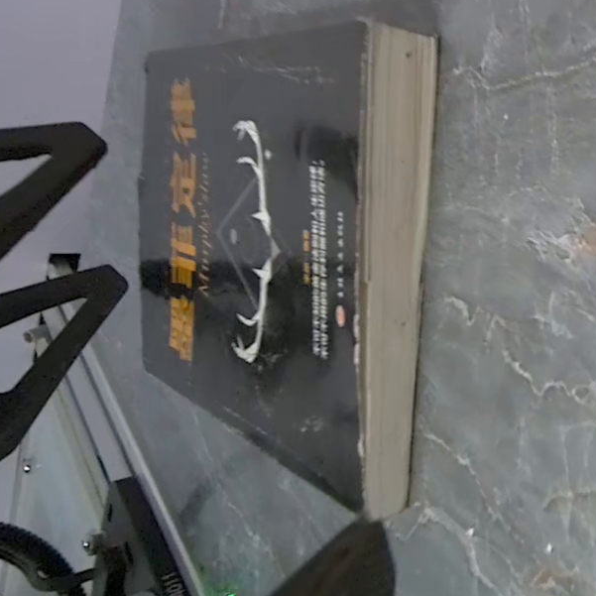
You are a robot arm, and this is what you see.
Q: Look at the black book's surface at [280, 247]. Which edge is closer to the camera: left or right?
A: The right edge.
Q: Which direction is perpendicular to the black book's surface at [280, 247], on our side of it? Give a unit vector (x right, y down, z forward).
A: (-0.92, 0.11, -0.39)
